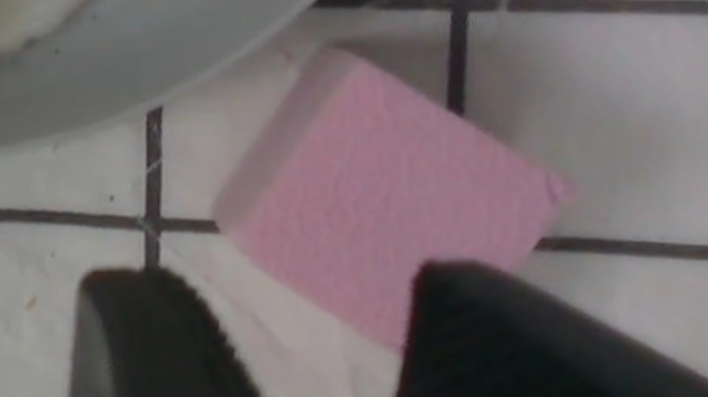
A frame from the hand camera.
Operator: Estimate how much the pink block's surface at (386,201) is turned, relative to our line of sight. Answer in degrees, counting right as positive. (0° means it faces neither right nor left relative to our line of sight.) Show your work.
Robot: Normal (right, down, forward): x=0.13, y=0.18, z=-0.98
Result: 9
